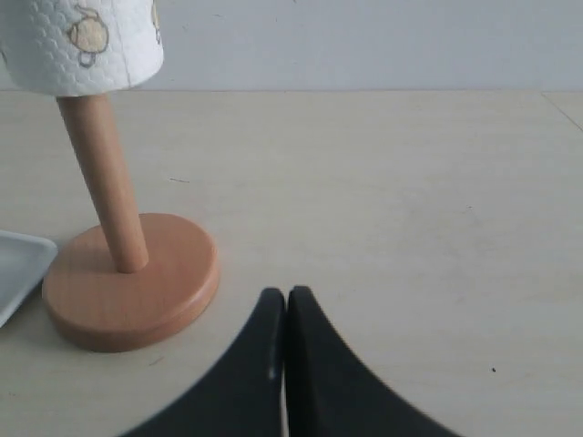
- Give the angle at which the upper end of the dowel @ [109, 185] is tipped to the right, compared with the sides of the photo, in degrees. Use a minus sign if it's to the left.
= -18
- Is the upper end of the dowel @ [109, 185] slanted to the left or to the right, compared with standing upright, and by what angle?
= to the left by 1 degree
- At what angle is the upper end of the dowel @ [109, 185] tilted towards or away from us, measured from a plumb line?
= towards us by 2 degrees
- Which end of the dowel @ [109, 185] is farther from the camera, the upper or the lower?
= the lower end
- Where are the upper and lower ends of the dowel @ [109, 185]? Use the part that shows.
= [79, 93] and [137, 271]
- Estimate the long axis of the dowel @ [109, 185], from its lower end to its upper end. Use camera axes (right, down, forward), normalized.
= x=-0.01, y=-0.76, z=-0.65
